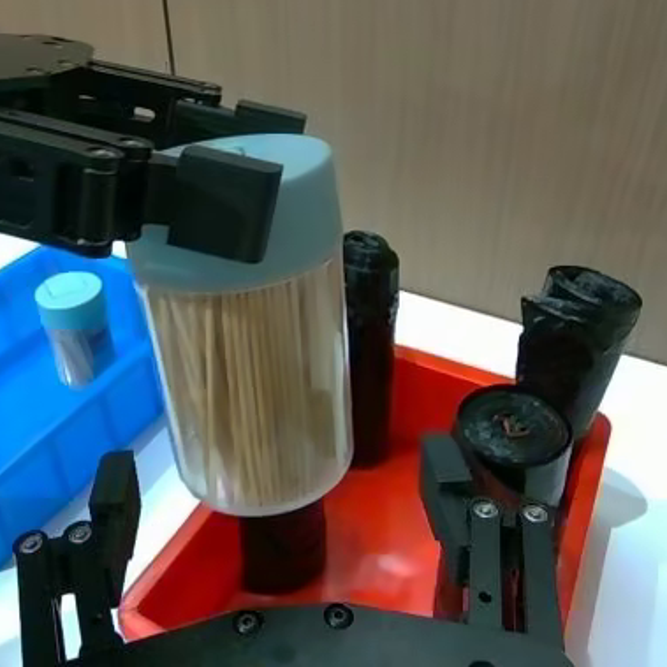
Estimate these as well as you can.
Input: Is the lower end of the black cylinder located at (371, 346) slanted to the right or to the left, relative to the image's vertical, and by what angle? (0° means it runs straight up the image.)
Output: 0°
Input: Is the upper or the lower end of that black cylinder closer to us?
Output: Upper
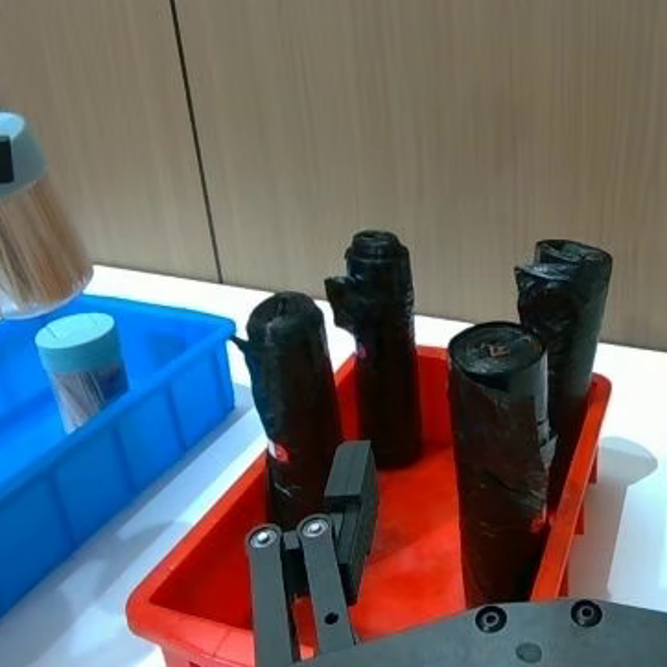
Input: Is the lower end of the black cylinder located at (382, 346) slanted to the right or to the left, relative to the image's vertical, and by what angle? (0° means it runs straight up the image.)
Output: Right by 7°
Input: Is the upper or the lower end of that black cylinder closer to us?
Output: Upper
